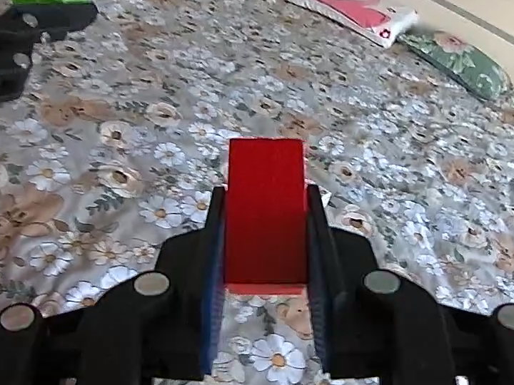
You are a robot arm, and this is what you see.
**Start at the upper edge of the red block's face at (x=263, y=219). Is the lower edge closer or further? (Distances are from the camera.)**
closer

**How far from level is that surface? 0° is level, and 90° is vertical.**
38 degrees

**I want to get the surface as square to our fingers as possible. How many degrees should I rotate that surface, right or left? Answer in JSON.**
{"turn": "left", "degrees": 9}

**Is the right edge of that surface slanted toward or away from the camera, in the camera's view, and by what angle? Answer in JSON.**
{"direction": "away", "degrees": 7}

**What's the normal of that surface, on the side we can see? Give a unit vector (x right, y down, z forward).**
(0.11, -0.21, -0.97)

